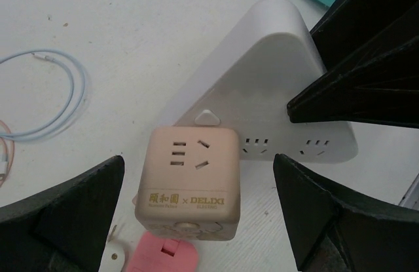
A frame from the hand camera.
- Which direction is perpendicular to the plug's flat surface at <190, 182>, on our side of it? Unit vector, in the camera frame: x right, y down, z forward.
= (-0.03, -0.51, -0.86)
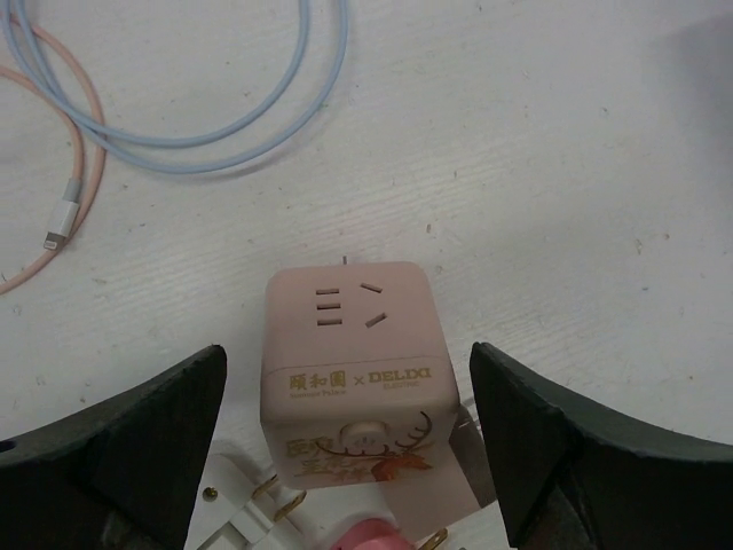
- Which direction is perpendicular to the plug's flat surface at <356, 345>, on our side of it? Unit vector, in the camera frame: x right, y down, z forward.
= (0.00, -0.71, -0.71)
